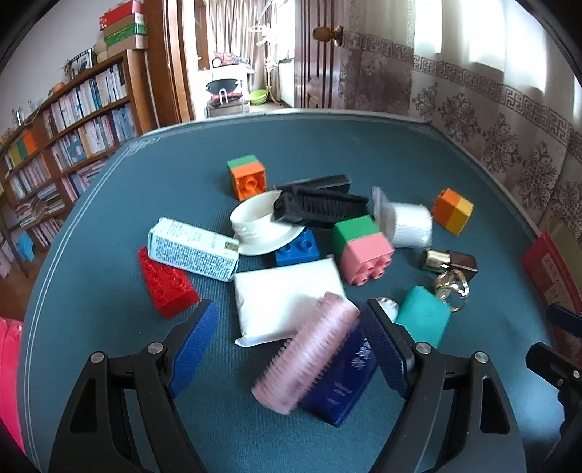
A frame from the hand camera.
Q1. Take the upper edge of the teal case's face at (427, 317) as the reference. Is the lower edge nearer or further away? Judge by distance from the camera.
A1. nearer

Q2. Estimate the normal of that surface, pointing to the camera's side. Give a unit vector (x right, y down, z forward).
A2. (0.02, -0.65, -0.76)

